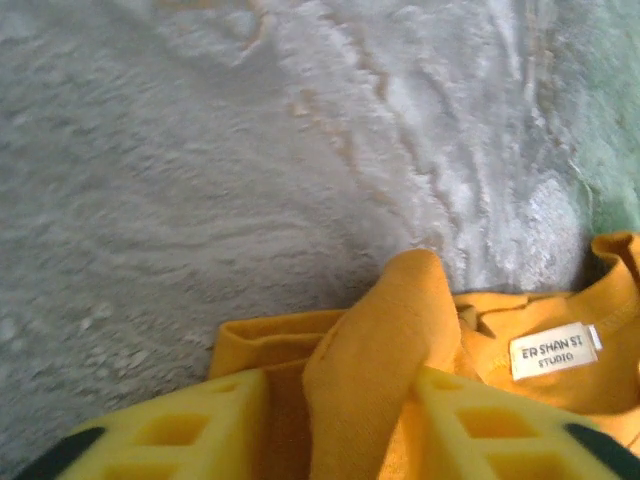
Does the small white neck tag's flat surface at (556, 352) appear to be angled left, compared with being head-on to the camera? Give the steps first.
Normal (right, down, forward): [0.28, -0.08, -0.96]
Result: Nope.
